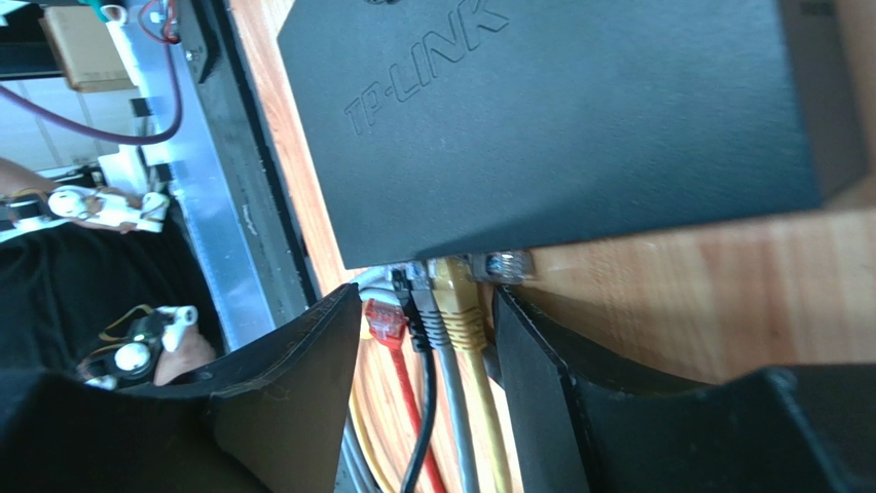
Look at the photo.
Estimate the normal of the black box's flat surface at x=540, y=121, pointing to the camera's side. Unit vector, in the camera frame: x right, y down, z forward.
[-0.79, 0.28, -0.55]
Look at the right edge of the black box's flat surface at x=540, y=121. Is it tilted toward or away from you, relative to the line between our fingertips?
toward
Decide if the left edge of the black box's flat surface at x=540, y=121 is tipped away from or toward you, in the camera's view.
away
